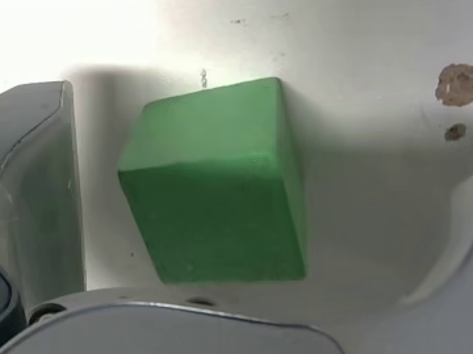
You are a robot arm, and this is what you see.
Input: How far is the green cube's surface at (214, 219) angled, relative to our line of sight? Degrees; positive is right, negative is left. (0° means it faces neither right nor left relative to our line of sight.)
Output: -5
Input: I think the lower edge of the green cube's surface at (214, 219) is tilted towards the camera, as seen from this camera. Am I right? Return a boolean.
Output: false
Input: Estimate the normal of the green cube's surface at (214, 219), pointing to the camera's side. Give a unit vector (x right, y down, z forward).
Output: [-0.03, 0.54, -0.84]
